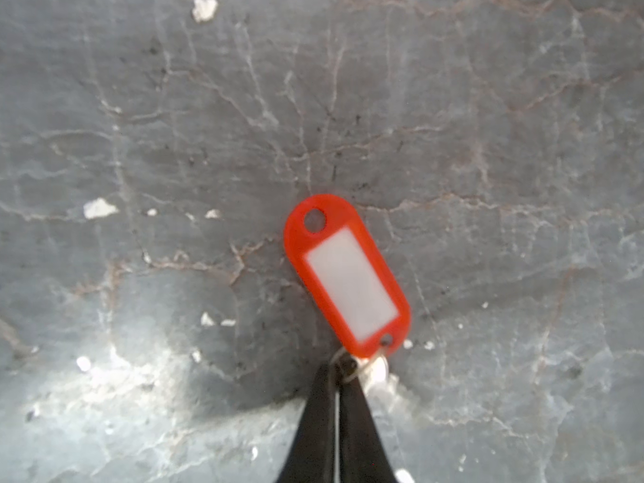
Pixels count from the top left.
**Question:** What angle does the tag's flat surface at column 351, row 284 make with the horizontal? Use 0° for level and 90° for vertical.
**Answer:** 3°

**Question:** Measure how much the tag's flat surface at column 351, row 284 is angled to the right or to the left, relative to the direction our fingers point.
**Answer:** to the right by 10°

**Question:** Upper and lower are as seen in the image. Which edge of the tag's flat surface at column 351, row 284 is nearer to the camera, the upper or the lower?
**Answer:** the upper edge

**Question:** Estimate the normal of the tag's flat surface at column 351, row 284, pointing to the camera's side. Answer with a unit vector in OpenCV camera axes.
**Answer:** [0.13, 0.25, -0.96]

